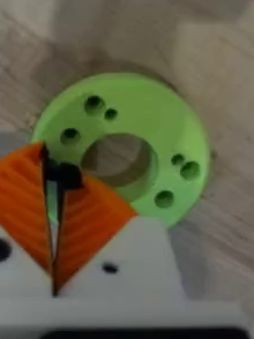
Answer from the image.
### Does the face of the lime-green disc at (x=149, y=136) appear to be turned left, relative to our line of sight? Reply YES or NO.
NO

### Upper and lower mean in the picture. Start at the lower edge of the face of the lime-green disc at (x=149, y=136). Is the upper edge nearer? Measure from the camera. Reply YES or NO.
YES

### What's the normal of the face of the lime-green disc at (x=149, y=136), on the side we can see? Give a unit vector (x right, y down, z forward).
[0.17, 0.45, -0.88]

